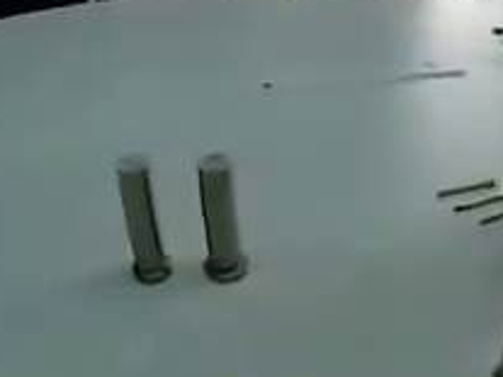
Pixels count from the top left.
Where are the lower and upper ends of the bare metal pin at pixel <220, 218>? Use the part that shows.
<230, 282> and <213, 154>
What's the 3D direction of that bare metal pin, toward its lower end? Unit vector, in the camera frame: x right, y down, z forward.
[0.07, 0.87, 0.50]
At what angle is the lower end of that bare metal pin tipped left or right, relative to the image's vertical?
right by 8 degrees
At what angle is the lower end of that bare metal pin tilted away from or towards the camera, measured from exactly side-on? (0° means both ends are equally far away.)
away by 33 degrees
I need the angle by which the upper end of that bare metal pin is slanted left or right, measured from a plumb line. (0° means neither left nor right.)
left by 1 degree
